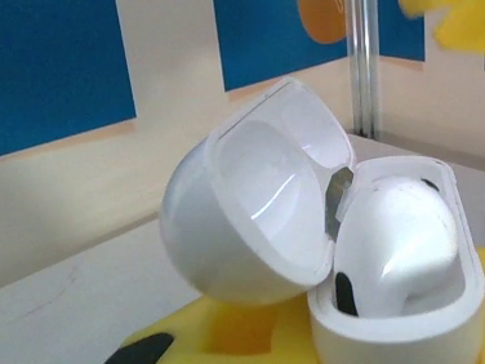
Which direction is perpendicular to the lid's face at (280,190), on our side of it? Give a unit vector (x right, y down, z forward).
x=0.59, y=-0.62, z=-0.51
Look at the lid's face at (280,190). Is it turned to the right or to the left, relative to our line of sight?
To the right
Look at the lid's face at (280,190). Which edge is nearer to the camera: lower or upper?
The lower edge
